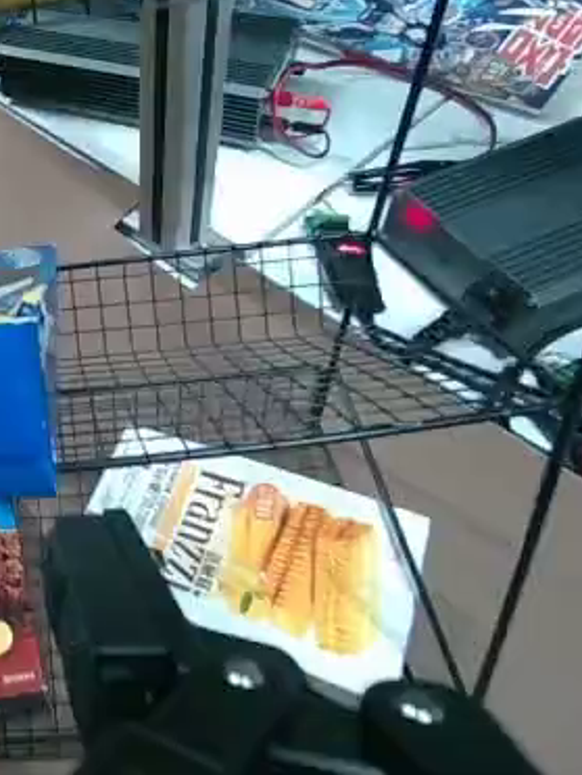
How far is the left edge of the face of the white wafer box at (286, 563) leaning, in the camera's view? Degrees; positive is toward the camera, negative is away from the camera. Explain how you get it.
Normal (right, down, forward): x=0.07, y=-0.60, z=-0.80
Result: 5
